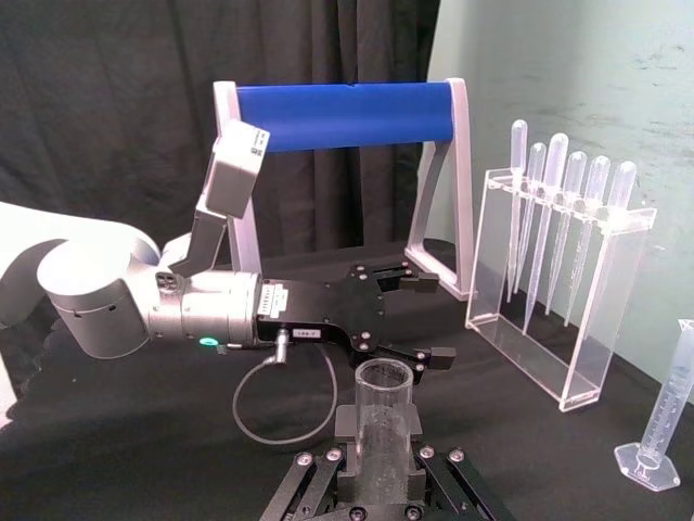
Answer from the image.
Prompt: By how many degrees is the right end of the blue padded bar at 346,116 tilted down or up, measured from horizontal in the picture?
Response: Up by 3 degrees.

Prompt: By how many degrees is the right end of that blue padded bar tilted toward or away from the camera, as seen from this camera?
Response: Away by 21 degrees.

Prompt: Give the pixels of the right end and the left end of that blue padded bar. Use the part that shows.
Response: 453,111 and 240,121

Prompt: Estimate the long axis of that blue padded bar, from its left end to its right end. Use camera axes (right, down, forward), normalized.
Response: [0.94, -0.15, 0.31]

